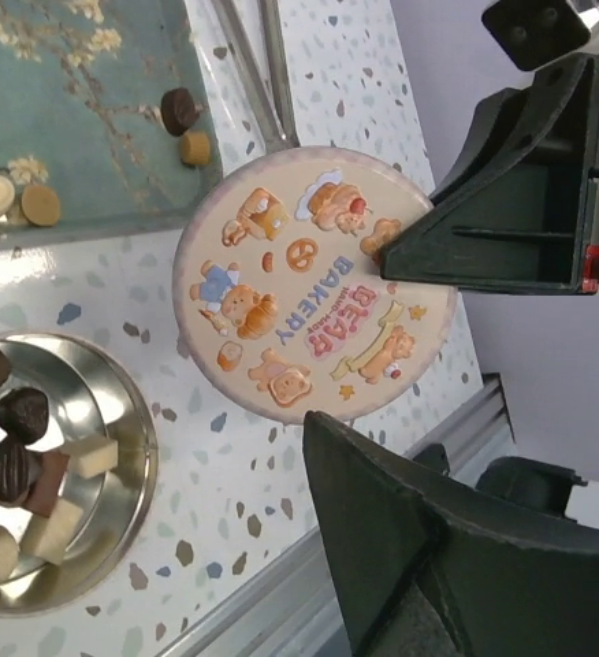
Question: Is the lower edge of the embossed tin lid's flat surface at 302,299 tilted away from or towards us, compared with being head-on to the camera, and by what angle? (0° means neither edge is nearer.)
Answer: away by 6 degrees

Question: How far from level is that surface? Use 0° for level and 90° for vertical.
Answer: 47 degrees

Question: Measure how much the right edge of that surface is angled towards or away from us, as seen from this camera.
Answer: away by 6 degrees

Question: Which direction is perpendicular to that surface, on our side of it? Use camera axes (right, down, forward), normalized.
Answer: [0.10, 0.15, -0.98]

